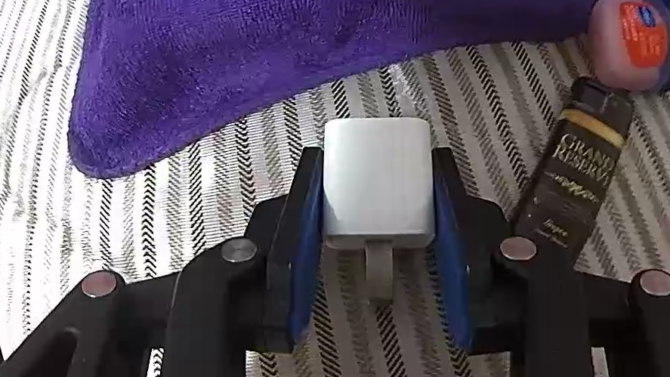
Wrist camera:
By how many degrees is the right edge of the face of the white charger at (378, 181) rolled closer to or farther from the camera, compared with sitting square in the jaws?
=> 3 deg farther from the camera
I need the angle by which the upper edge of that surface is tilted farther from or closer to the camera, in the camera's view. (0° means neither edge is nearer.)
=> 13 deg farther from the camera
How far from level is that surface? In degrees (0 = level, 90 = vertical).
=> 8 deg
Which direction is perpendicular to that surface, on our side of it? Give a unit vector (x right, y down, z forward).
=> (-0.01, -0.22, -0.98)
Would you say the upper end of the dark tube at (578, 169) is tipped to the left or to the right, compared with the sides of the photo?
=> To the right
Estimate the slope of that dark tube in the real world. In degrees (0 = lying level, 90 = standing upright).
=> 1 deg
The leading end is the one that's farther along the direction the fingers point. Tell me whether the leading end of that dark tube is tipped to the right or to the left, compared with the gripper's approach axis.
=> To the right
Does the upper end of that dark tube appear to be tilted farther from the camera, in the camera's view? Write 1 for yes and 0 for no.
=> 1
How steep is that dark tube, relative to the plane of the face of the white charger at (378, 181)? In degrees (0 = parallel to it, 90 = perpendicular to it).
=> 4 deg
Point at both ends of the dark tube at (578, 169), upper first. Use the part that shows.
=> (609, 85) and (541, 250)
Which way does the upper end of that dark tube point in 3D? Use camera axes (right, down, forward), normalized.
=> (0.58, -0.78, 0.23)
